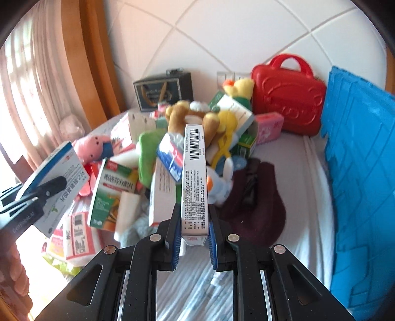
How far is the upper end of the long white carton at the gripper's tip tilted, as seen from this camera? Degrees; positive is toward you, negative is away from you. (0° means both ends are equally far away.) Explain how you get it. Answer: Ends: upper (x=195, y=124); lower (x=194, y=245)
Axis, lower to upper (right, down, forward): [0.00, -0.76, 0.66]
Result: -38
